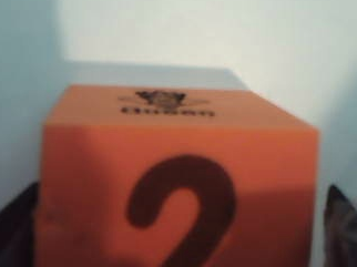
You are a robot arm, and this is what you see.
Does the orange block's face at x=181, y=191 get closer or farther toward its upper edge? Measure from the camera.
Closer.
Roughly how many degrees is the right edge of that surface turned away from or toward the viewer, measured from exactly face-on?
Away by 8 degrees.
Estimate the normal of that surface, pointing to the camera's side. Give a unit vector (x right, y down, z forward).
[0.12, 0.20, -0.97]
